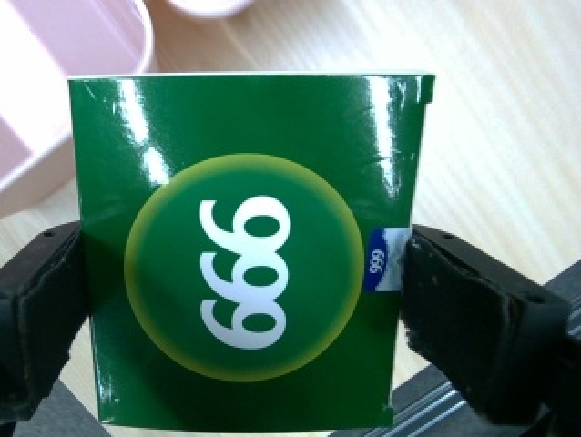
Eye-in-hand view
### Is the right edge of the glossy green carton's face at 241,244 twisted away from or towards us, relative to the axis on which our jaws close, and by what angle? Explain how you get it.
Normal (right, down, forward): [0.16, 0.22, -0.96]
Line between the fingertips: [0.98, 0.01, 0.22]
Result: 3° towards us.

